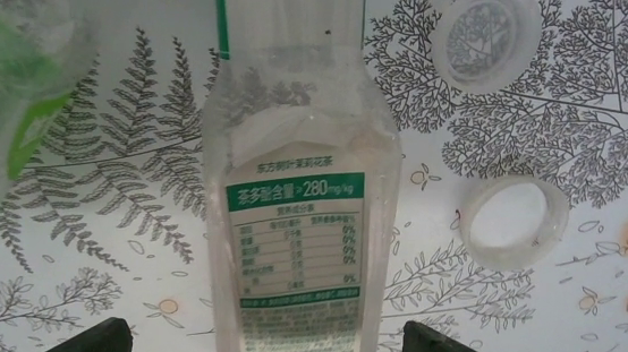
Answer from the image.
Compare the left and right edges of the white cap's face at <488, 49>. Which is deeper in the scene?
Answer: right
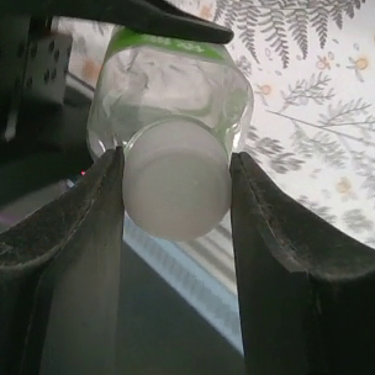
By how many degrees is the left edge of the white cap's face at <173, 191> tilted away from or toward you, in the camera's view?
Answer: toward by 1 deg
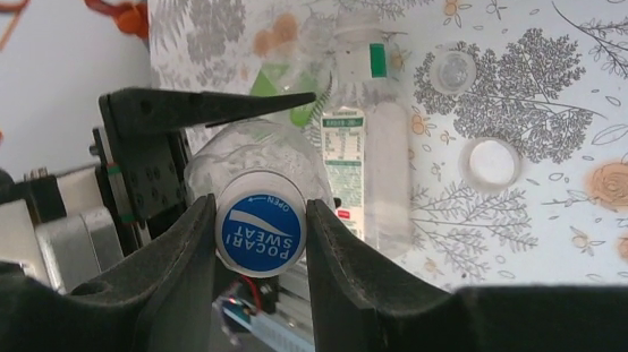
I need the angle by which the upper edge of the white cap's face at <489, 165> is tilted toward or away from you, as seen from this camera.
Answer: toward by 8 deg
